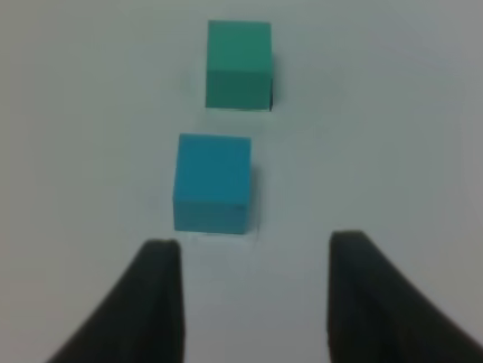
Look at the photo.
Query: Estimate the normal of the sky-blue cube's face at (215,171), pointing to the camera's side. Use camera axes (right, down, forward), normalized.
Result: [0.09, -0.46, -0.88]
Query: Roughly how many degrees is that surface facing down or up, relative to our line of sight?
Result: Up by 28°.
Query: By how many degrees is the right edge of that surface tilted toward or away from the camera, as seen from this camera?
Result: Away by 4°.
